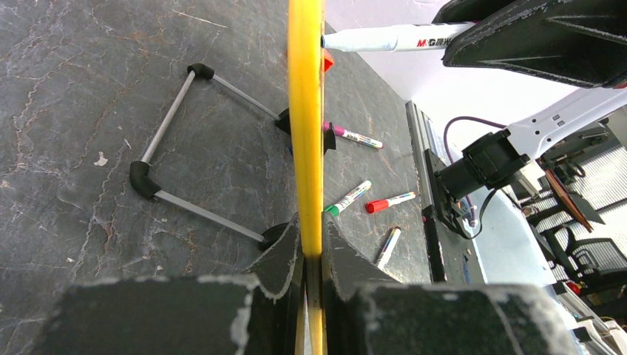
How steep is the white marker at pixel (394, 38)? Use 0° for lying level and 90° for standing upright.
38 degrees.
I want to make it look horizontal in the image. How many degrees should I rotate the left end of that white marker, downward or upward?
Turn it 3 degrees up.
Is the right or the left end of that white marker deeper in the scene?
Right.
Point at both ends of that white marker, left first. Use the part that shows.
(321, 42) and (473, 34)
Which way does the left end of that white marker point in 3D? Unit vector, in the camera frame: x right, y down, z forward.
x=-0.98, y=0.13, z=-0.17
